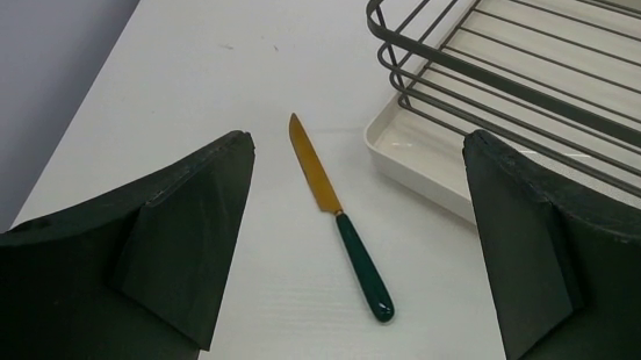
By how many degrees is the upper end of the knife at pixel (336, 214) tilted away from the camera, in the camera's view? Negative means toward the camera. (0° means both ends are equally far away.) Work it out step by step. Ends: upper (287, 117); lower (391, 319)
Axis, lower to upper (right, down, forward): [-0.39, -0.73, 0.56]
Result: 32
